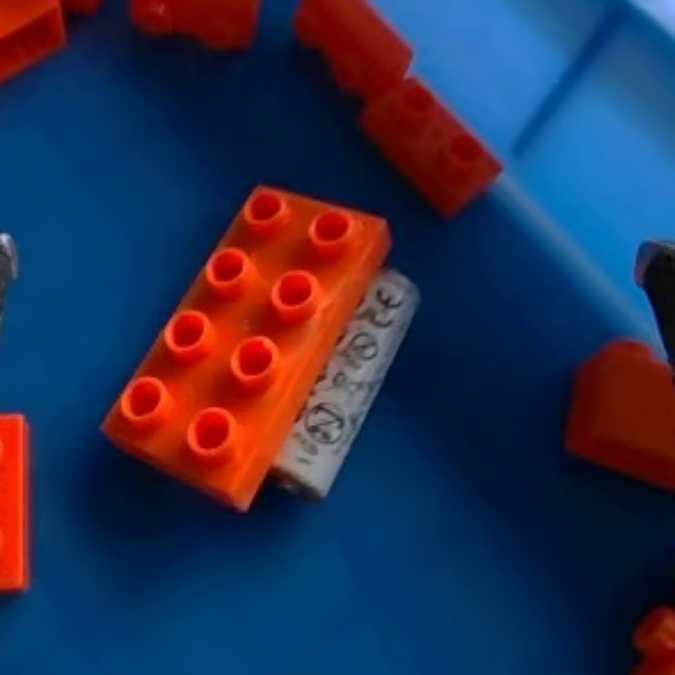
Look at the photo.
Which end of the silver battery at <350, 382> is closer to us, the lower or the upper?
Lower.
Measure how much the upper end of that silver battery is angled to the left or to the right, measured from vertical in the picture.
26 degrees right.
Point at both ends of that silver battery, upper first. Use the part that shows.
<403, 275> and <295, 492>
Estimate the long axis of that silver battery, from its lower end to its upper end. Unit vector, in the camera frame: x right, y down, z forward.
(0.42, -0.81, 0.41)
